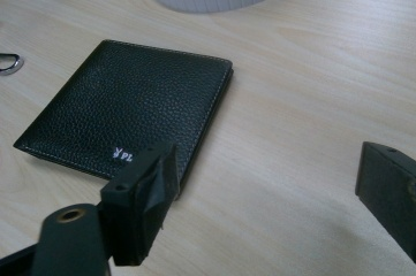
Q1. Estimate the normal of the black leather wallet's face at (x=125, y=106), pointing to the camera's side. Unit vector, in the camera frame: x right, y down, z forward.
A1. x=-0.25, y=-0.47, z=-0.85

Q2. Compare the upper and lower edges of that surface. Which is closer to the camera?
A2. lower

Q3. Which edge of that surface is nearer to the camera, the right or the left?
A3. right

